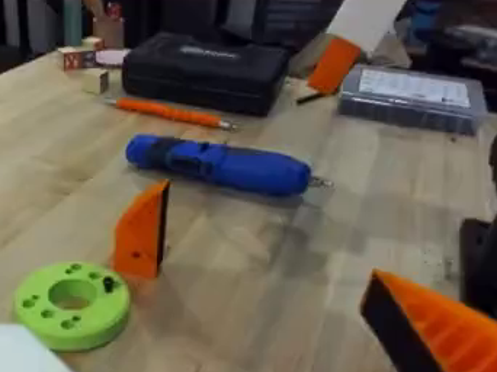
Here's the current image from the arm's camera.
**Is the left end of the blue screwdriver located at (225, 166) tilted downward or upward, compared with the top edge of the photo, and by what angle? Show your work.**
Ends: left (126, 148); right (329, 185)
Result: upward by 10°

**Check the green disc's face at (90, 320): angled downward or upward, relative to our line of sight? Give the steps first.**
Normal (right, down, forward): x=0.14, y=-0.87, z=-0.48
Result: upward

